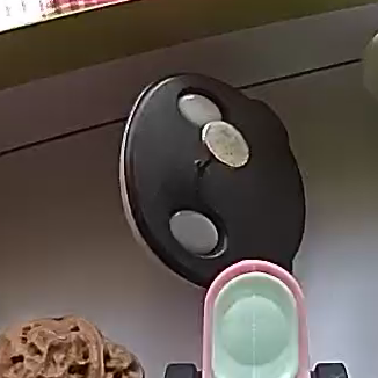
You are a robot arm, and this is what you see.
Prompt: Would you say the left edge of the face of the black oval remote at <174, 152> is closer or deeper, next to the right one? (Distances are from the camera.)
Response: closer

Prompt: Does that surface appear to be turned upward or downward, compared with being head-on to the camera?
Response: up

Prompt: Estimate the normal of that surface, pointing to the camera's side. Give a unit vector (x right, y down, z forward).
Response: (0.43, -0.39, -0.81)

